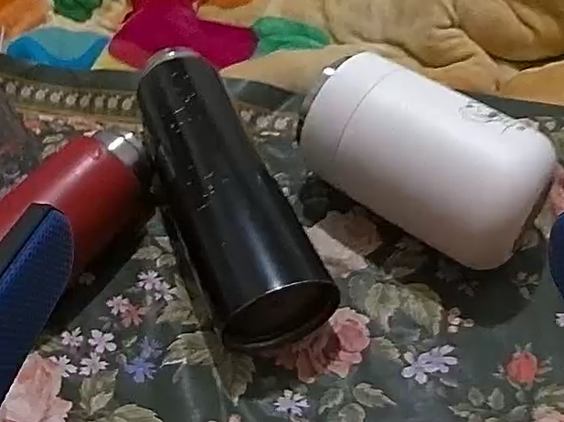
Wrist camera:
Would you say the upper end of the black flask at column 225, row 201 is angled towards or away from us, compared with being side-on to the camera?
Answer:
Away.
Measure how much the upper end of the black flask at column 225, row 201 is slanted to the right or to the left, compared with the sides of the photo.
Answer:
24 deg left.
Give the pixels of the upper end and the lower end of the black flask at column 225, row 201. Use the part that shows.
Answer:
column 163, row 54 and column 293, row 343
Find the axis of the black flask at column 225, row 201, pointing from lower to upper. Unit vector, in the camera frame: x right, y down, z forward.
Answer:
(-0.39, -0.74, 0.55)
